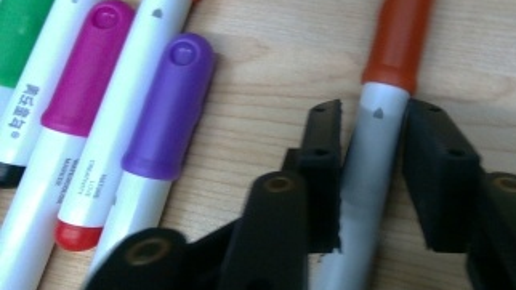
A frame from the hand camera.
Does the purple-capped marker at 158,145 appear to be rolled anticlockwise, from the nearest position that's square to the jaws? No
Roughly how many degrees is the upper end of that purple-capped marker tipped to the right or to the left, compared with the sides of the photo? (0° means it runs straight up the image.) Right by 21 degrees
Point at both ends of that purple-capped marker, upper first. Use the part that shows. 200,36 and 109,272
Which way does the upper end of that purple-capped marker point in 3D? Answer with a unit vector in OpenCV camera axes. x=0.33, y=-0.94, z=-0.06
